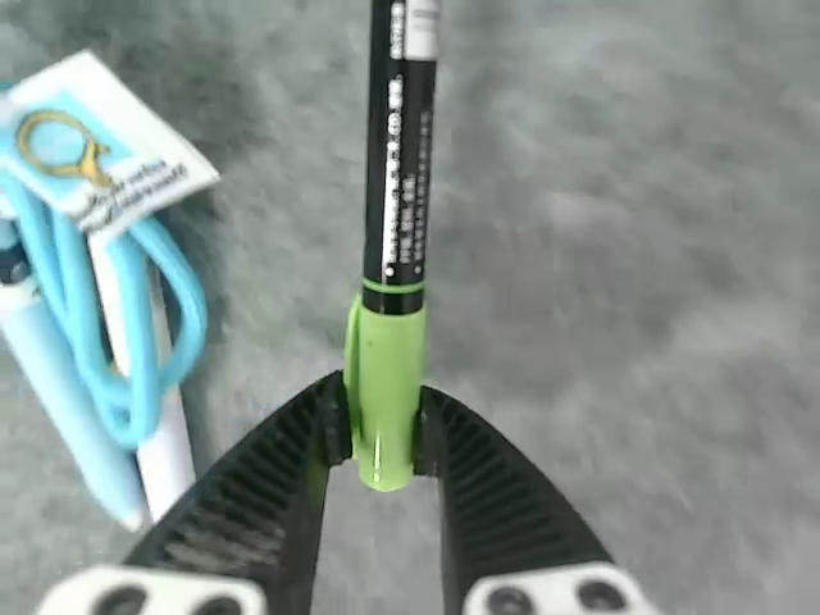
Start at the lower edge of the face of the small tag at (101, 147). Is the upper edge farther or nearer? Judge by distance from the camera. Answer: Nearer.
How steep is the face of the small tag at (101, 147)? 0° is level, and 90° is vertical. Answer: 13°.
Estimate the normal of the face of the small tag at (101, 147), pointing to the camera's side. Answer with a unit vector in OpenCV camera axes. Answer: (0.18, 0.49, -0.86)
